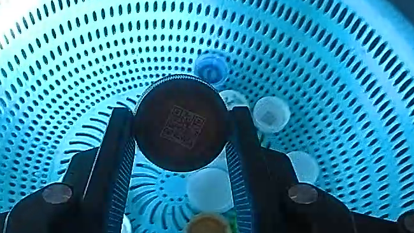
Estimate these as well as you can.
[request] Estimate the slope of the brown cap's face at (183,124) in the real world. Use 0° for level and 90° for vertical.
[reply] 26°.
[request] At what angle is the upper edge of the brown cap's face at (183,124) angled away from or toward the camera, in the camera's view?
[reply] Away by 3°.
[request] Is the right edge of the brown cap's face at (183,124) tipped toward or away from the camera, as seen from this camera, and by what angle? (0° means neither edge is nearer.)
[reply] Away by 2°.
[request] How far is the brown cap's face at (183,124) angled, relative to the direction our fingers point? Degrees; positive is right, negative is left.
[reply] -1
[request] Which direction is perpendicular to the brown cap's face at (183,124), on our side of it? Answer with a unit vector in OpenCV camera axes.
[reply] (0.09, -0.07, -0.99)
